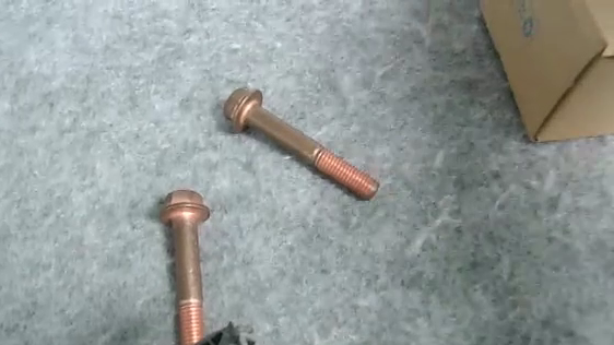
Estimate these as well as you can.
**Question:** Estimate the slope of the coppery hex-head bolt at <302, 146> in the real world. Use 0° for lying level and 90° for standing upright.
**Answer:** 3 deg

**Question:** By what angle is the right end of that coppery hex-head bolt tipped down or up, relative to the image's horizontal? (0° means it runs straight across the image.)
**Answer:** 32 deg down

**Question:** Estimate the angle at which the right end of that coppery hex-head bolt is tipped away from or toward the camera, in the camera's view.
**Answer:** 19 deg toward the camera

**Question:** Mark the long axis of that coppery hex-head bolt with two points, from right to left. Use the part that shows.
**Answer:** <375, 192> and <227, 98>

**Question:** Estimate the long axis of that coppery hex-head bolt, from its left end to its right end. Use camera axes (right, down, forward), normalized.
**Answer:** x=0.81, y=0.52, z=-0.28

